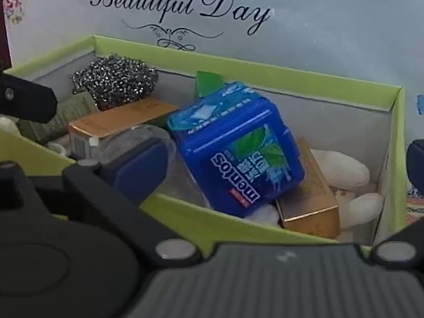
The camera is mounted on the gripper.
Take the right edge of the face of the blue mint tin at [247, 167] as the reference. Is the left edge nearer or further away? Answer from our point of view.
Nearer
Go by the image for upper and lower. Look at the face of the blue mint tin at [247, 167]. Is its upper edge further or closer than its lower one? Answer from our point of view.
Closer
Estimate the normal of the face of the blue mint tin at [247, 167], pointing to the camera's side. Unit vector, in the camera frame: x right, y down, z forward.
(0.27, 0.38, -0.88)
